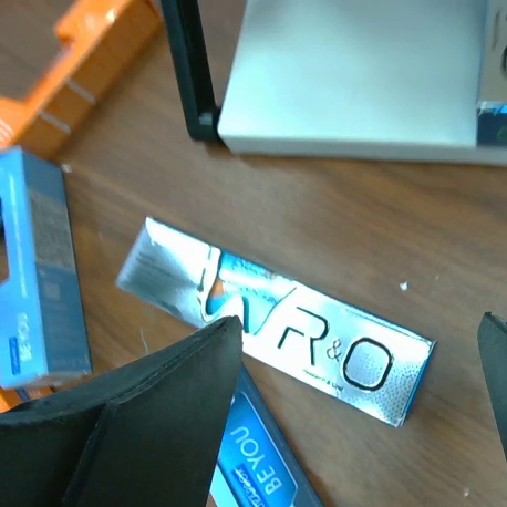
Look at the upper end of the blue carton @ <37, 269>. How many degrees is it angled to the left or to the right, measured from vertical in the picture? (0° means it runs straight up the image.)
Left by 4 deg.
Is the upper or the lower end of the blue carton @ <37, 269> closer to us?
Lower.
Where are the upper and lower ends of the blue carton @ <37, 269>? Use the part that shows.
<29, 149> and <45, 387>
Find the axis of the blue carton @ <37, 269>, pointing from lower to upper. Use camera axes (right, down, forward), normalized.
x=-0.19, y=-0.91, z=0.36
